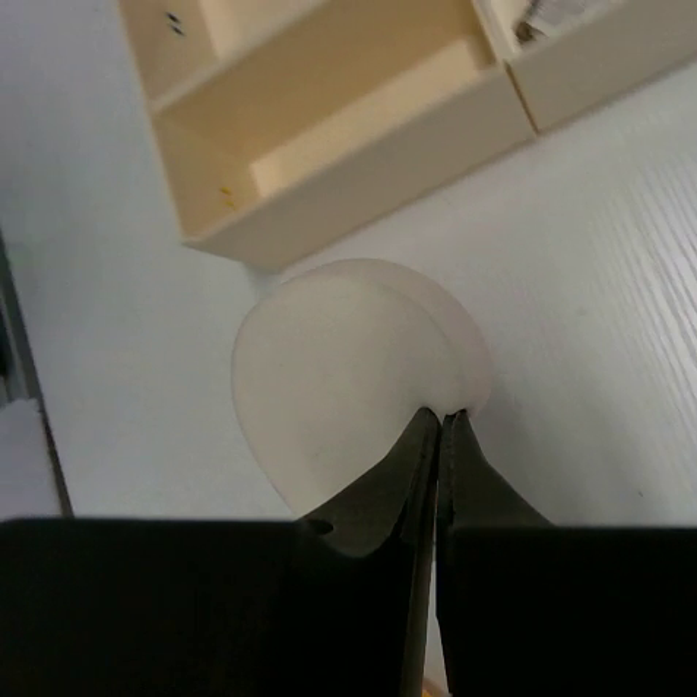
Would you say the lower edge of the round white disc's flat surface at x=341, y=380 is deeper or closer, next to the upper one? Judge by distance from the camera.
deeper

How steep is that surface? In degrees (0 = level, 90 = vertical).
22°

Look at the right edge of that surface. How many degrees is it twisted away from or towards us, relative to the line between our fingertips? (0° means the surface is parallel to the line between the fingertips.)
21° towards

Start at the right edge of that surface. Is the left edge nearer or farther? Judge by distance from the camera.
farther

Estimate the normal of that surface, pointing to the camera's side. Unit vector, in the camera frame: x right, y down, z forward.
[-0.54, 0.30, -0.79]

